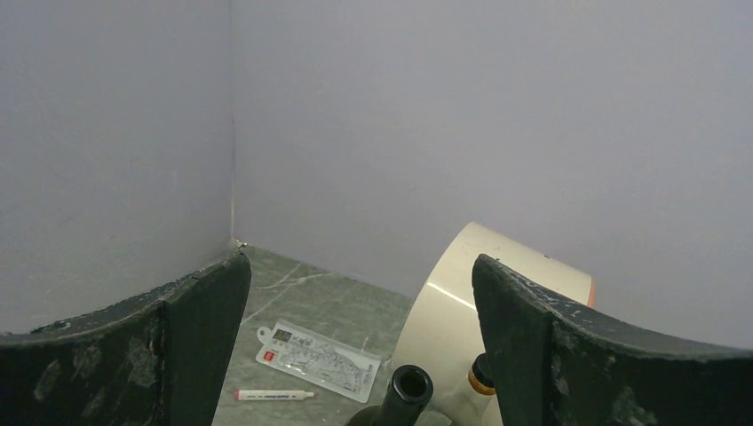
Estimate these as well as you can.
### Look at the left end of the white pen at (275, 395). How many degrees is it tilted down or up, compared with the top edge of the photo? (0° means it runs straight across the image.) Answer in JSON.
{"direction": "none", "degrees": 0}

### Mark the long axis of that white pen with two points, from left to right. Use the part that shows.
(234, 394) and (315, 395)

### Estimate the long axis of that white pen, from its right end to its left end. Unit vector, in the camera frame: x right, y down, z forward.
[-0.98, -0.09, -0.19]

